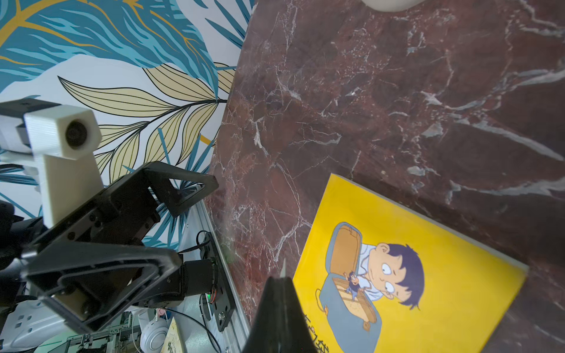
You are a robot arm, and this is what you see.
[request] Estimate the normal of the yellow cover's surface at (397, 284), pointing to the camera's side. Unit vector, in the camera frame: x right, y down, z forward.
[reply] [-0.82, -0.16, -0.55]
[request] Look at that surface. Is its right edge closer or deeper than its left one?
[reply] closer
